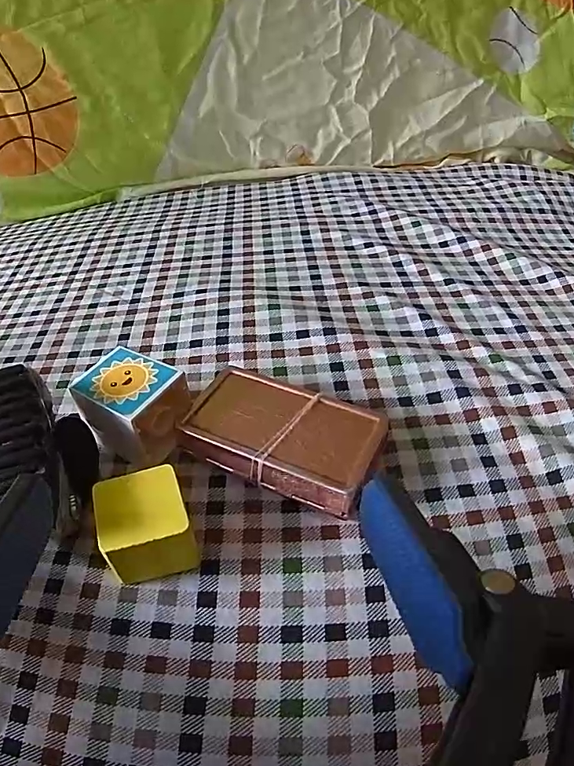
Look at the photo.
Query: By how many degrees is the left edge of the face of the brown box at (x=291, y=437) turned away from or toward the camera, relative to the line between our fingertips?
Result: away by 6 degrees
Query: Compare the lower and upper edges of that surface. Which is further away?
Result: upper
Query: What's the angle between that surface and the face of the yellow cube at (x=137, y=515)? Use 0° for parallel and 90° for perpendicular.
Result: 3 degrees
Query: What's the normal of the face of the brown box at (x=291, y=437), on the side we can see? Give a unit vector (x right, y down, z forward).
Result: x=0.00, y=-0.76, z=-0.65
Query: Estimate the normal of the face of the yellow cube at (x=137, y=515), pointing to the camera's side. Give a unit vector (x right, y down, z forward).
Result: x=-0.02, y=-0.73, z=-0.69
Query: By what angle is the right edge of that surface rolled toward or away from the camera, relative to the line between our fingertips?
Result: toward by 8 degrees
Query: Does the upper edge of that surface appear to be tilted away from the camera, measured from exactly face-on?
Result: yes
